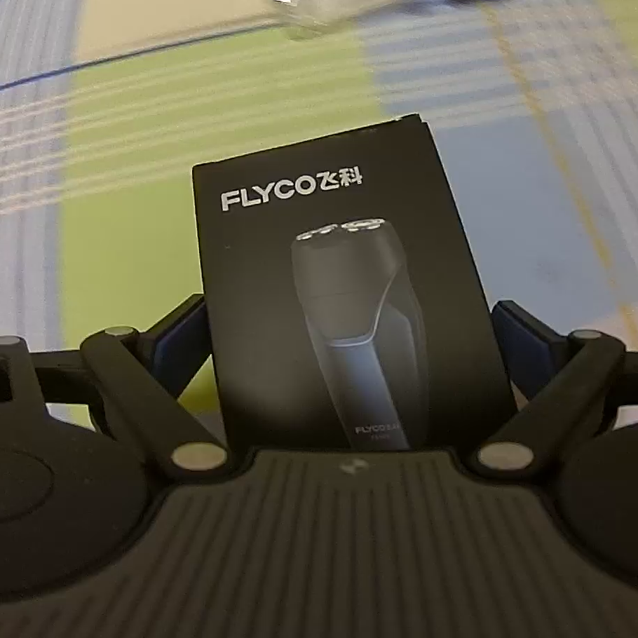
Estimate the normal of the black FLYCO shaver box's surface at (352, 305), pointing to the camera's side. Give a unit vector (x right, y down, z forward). [-0.06, -0.20, -0.98]
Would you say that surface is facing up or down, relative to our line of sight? up
